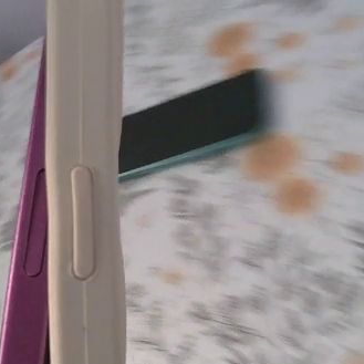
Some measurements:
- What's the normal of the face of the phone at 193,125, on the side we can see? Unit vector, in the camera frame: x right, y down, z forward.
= x=-0.40, y=-0.57, z=-0.72
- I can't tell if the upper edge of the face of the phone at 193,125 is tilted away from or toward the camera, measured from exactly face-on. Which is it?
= Away.
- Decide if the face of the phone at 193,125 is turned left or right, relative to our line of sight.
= Left.
